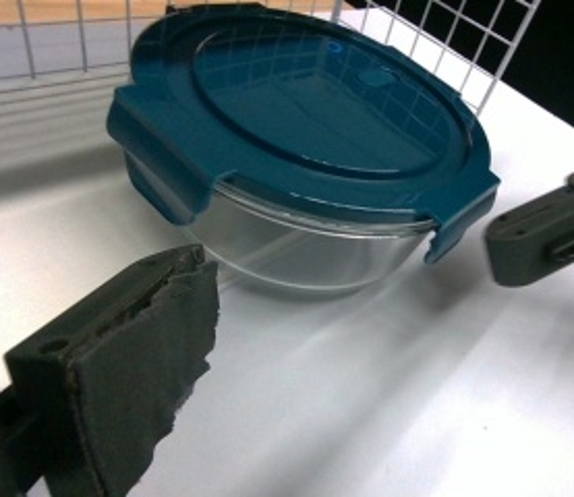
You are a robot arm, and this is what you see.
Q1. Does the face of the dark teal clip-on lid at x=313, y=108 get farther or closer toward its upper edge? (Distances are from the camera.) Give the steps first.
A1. Normal (right, down, forward): x=0.17, y=-0.63, z=-0.76
Result: Farther.

